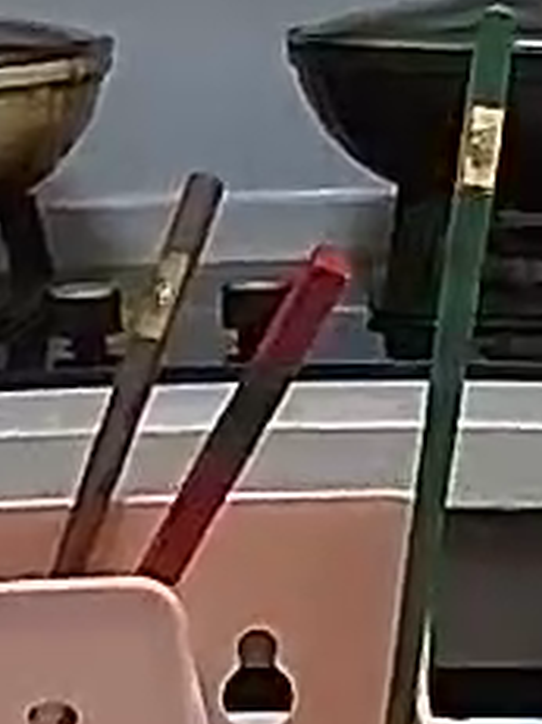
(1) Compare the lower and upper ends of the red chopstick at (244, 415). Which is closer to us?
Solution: upper
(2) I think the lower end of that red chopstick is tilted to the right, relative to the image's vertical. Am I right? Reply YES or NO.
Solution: NO
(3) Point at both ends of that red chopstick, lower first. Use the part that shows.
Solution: (155, 581) and (335, 251)
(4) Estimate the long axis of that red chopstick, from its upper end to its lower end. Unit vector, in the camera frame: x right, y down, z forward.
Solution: x=-0.42, y=0.78, z=0.46
